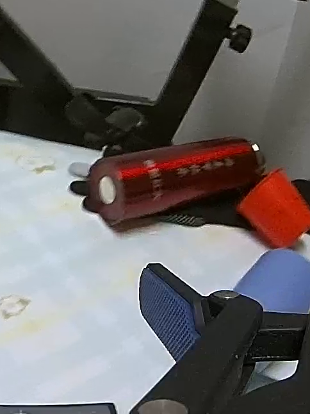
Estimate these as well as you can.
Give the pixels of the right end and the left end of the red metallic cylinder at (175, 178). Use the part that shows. (263, 157) and (87, 197)
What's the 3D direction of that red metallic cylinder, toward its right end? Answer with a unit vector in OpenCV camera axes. x=0.85, y=-0.20, z=0.49
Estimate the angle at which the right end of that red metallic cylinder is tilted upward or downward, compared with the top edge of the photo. upward by 13 degrees
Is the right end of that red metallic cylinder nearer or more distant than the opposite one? more distant
